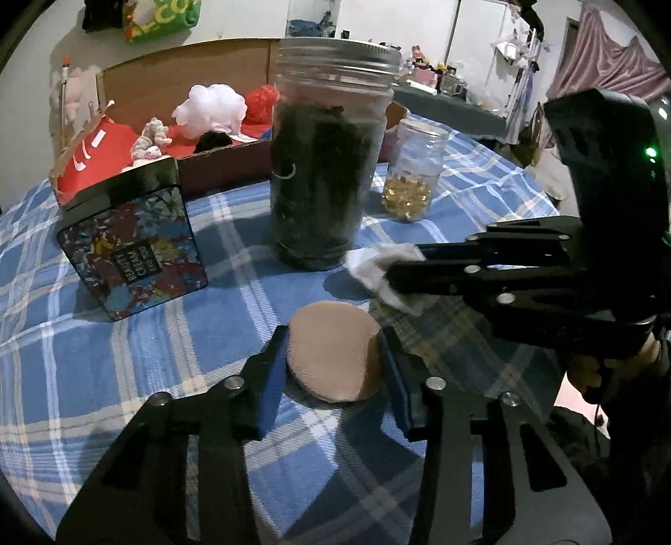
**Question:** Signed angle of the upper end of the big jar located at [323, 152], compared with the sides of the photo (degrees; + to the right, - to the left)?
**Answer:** 7

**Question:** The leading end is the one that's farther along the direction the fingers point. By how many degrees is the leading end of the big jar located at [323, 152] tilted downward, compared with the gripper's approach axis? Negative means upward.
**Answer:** 59

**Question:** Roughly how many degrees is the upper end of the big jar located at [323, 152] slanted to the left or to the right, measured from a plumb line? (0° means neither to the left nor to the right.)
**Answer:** 0 degrees

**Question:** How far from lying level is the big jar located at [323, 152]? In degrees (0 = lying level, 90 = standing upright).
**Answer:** 88 degrees

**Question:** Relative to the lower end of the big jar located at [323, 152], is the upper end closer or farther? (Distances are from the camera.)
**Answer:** Closer

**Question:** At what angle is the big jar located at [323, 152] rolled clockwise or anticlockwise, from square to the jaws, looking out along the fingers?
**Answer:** Clockwise by 8 degrees

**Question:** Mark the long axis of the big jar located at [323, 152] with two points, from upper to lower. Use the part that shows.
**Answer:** [340, 37] and [310, 271]

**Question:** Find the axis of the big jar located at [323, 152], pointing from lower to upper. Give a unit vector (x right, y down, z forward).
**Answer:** (0.13, -0.67, -0.73)

